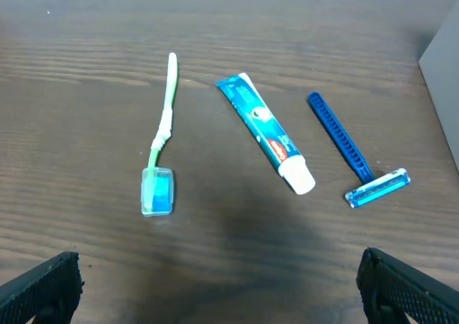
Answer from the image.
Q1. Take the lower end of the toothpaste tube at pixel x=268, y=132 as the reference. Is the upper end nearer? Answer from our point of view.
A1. nope

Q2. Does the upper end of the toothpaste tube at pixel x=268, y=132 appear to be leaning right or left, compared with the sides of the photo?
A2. left

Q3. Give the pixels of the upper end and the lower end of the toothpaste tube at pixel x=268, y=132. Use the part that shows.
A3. x=229, y=73 and x=307, y=191

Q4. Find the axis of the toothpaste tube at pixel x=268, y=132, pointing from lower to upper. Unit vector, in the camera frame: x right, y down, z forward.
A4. x=-0.40, y=-0.76, z=0.51

